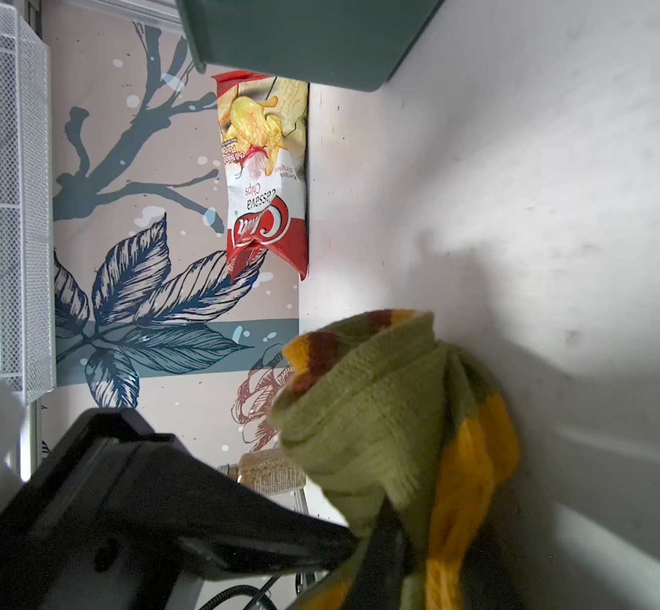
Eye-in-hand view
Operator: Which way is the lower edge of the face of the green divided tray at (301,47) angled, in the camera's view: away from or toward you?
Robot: Away
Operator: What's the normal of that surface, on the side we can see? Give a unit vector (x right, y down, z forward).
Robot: x=0.07, y=1.00, z=0.07
